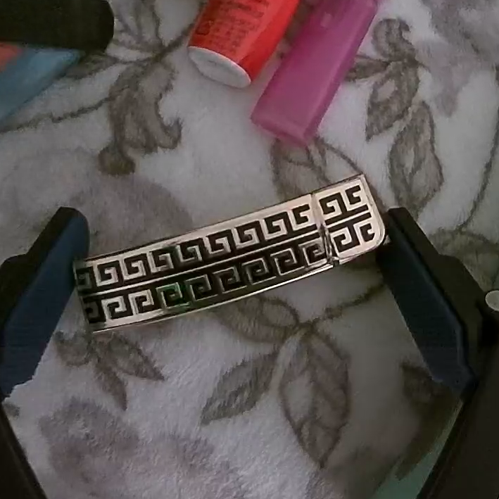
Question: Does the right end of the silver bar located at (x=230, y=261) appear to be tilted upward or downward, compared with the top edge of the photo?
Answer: up

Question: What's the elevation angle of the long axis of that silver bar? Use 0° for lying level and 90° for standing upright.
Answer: 4°

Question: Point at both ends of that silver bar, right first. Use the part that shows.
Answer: (x=378, y=207) and (x=79, y=300)

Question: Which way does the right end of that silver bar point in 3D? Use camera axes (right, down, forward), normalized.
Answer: [0.95, -0.31, 0.02]

